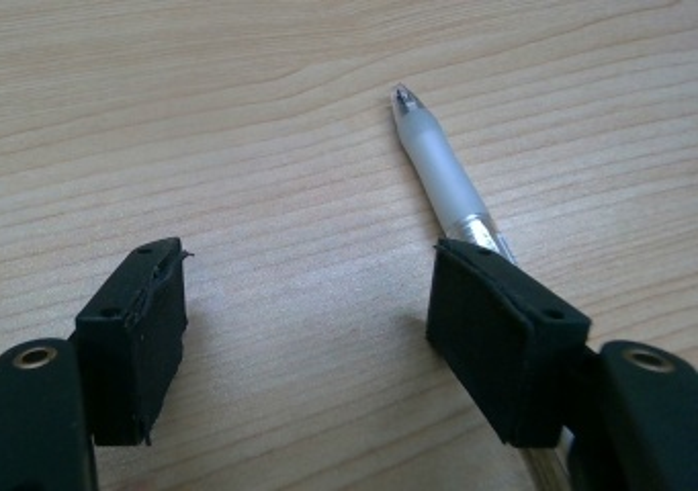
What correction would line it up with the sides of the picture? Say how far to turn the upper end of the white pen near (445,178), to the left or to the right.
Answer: turn it to the right by 30°
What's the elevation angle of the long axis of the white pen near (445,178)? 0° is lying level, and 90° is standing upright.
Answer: 2°
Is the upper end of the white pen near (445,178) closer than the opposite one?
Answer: nope
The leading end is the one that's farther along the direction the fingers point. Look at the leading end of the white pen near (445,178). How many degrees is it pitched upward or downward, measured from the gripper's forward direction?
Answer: upward by 41°
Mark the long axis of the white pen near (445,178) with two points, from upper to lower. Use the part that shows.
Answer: (393,88) and (498,270)
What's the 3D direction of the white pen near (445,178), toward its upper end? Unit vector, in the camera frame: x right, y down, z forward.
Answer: x=-0.32, y=-0.83, z=0.46
